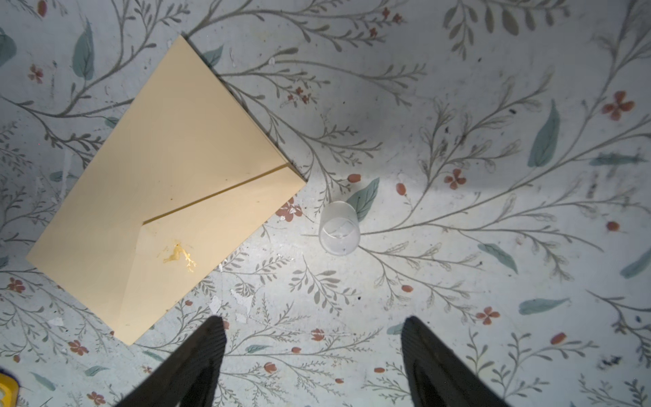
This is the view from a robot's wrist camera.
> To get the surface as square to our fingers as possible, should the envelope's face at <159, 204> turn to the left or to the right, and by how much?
turn it 6 degrees right
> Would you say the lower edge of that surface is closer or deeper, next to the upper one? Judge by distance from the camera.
deeper
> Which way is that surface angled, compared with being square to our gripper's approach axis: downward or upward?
up
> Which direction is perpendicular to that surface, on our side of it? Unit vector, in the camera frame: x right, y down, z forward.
[-0.05, 0.30, -0.95]
